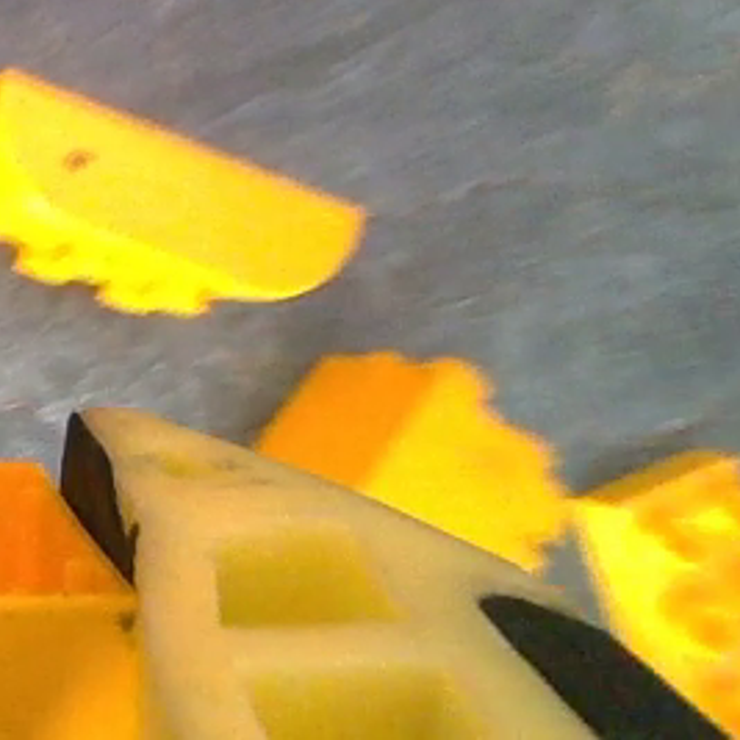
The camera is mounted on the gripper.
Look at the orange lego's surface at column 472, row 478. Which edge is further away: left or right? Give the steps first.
Normal (right, down, forward): [0.61, 0.02, -0.79]
Result: The right edge.
